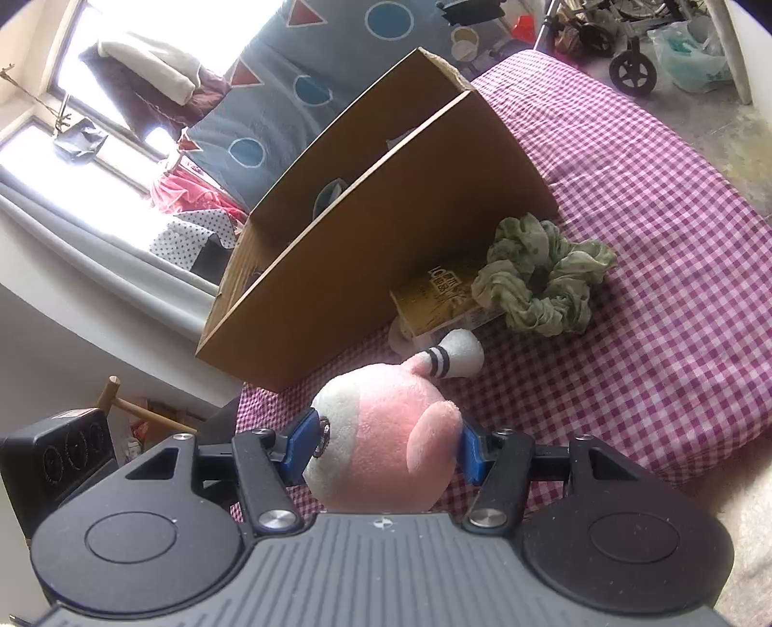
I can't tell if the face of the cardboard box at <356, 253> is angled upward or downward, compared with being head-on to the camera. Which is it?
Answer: down
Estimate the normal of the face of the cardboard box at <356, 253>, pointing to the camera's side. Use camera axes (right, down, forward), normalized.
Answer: [0.04, 0.73, -0.68]
